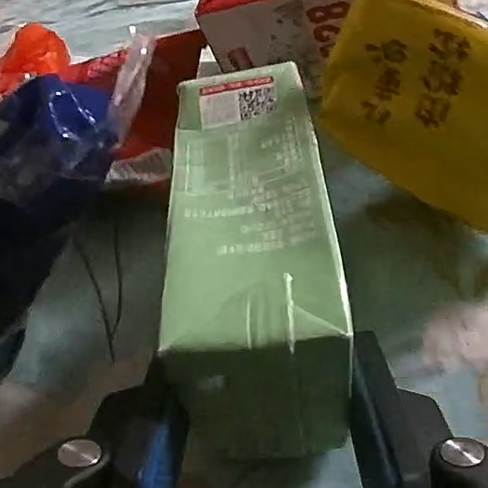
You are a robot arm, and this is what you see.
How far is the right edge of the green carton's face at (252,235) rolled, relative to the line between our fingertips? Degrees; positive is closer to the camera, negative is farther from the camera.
11
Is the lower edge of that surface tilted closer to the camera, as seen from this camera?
yes
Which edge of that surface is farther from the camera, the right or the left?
the left edge
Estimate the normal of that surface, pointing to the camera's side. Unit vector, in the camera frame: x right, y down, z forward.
[-0.21, -0.63, -0.75]
